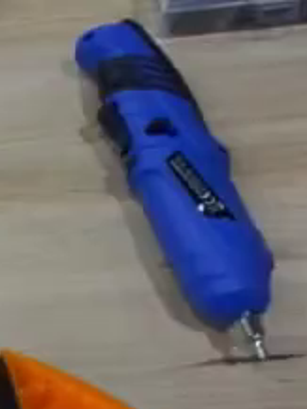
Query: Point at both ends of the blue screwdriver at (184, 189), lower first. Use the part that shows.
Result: (262, 360) and (107, 19)
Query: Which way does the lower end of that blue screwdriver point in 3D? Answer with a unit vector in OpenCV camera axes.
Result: x=0.36, y=0.83, z=-0.42
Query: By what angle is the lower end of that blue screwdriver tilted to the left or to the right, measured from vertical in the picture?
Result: 24 degrees to the right.
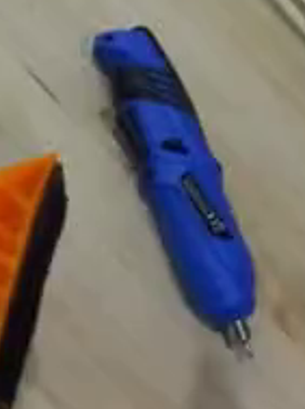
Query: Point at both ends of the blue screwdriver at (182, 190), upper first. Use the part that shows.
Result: (122, 26) and (244, 358)
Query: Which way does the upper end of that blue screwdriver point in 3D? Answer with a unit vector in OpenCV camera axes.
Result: x=-0.33, y=-0.93, z=0.18
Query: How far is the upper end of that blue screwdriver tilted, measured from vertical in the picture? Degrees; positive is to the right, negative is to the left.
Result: -20
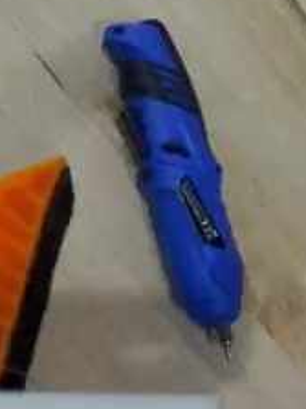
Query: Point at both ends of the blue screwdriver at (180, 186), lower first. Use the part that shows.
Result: (229, 358) and (133, 18)
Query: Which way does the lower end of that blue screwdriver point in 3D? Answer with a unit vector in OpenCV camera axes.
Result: x=0.27, y=0.96, z=-0.06
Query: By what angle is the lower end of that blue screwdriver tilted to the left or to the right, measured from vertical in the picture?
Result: 16 degrees to the right.
